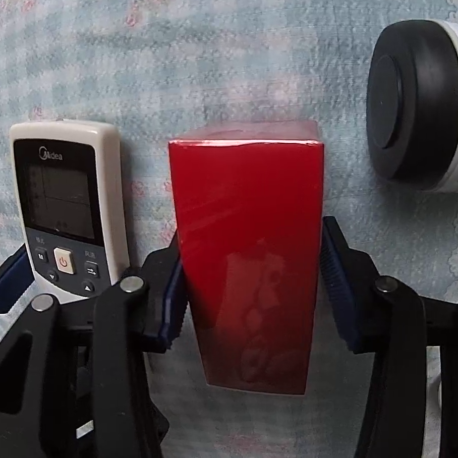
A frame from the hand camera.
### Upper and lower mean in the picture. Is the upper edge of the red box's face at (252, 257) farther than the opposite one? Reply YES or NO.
NO

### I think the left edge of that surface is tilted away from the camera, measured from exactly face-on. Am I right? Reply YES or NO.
YES

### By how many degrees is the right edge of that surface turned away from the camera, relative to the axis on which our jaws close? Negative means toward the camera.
-9

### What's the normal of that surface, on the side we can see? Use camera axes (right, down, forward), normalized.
(-0.23, 0.43, -0.87)

